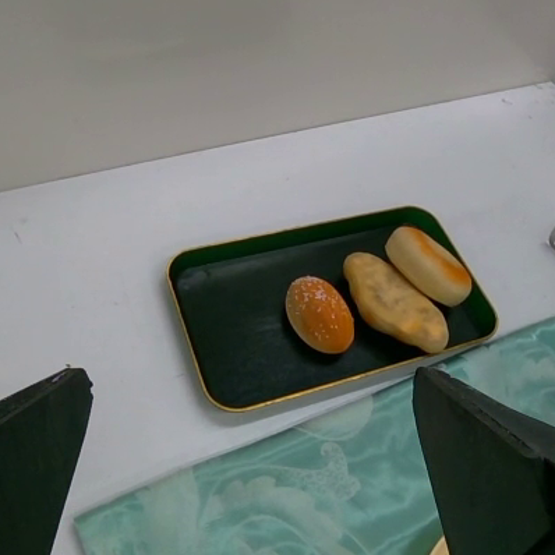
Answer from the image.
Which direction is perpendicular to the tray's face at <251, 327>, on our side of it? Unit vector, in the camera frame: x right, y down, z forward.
x=0.14, y=-0.58, z=-0.80
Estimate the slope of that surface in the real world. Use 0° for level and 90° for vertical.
0°
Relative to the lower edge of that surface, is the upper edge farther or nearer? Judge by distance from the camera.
farther
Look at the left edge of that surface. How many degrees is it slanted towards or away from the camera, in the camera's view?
towards by 7°
